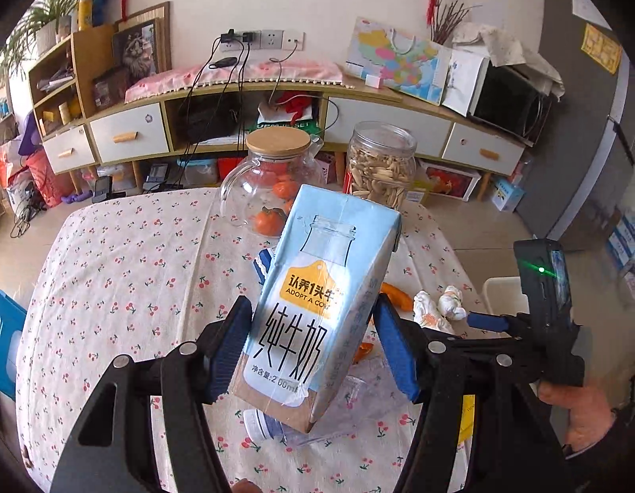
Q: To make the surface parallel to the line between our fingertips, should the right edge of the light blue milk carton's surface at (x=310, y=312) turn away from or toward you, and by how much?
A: turn it away from me by 16 degrees
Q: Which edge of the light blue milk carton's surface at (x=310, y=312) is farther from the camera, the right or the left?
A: left
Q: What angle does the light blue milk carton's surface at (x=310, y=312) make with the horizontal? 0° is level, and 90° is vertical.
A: 35 degrees
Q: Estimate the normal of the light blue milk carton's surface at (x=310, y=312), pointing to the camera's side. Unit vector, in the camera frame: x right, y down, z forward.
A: (-0.24, -0.21, -0.95)
